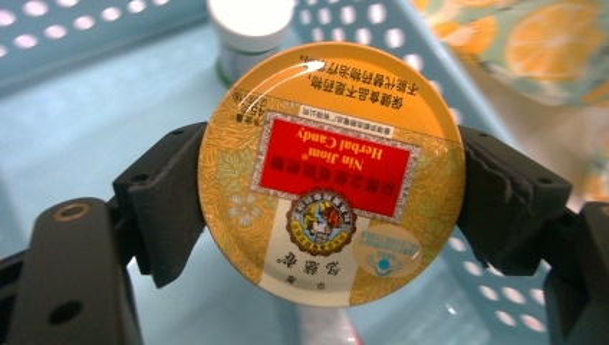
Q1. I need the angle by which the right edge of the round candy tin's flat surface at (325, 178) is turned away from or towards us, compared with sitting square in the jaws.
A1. Towards us by 5 deg.

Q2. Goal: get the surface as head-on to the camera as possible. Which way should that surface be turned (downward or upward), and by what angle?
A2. Turn it upward by 9 deg.

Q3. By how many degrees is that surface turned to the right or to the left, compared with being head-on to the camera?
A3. To the left by 1 deg.

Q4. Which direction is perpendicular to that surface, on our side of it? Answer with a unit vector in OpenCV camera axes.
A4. x=-0.08, y=0.13, z=-0.99

